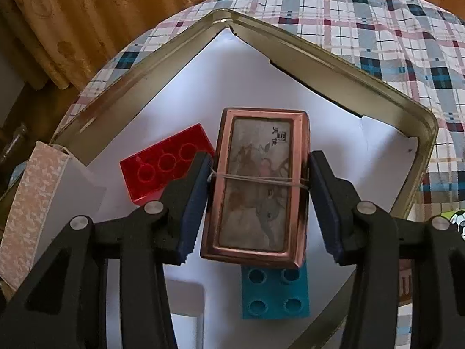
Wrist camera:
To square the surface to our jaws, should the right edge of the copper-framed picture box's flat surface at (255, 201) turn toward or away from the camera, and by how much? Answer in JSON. {"turn": "away", "degrees": 5}
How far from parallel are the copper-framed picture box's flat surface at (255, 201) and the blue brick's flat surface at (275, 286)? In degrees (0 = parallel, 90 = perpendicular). 7 deg
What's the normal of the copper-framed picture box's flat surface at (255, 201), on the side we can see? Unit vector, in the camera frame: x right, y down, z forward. (-0.16, -0.22, -0.96)
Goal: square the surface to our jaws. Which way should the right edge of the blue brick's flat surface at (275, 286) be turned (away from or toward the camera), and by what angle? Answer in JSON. {"turn": "away", "degrees": 2}
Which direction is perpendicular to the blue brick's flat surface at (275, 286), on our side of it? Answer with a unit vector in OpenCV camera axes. (-0.12, -0.33, -0.94)
